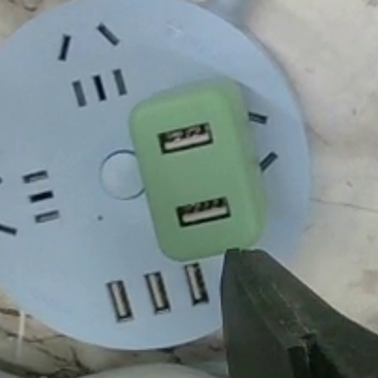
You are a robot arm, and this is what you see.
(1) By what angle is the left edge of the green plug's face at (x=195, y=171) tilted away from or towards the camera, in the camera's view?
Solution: away by 6 degrees
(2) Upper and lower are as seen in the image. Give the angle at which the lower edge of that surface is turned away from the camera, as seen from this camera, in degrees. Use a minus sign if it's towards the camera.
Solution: 8
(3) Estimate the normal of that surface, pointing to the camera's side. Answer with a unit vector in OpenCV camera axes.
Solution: x=-0.11, y=0.15, z=-0.98
